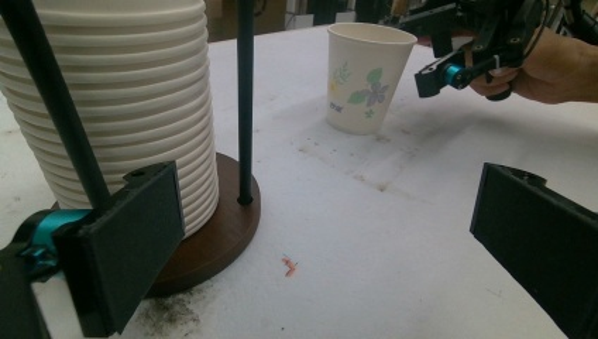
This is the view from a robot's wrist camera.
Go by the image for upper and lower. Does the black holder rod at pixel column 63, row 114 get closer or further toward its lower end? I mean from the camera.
further
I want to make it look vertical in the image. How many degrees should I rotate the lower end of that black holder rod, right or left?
turn it left by 24 degrees
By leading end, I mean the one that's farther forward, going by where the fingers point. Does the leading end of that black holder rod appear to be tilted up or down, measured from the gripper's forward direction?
down
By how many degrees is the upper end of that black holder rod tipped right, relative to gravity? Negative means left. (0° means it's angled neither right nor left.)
-2
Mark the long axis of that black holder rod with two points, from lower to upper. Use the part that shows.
column 102, row 205 and column 13, row 0
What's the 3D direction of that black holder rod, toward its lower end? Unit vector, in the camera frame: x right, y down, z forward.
x=-0.06, y=0.81, z=0.59
